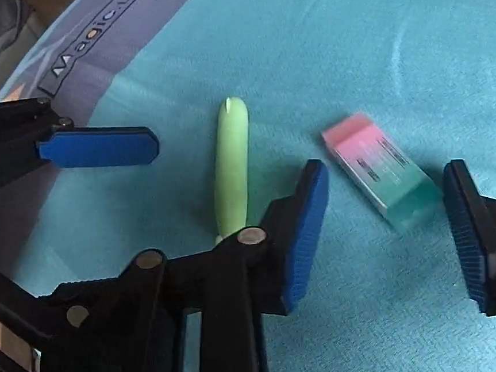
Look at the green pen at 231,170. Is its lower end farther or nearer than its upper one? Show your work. Ends: lower 233,243; upper 234,97
Axis, upper to lower (right, down, forward): [0.00, 0.94, -0.35]
Result: Nearer.
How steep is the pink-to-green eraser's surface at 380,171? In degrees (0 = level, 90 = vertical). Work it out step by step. Normal (right, down, forward): [-0.34, -0.37, -0.86]
Up: [-0.38, -0.40, -0.84]
Result: 3 deg.
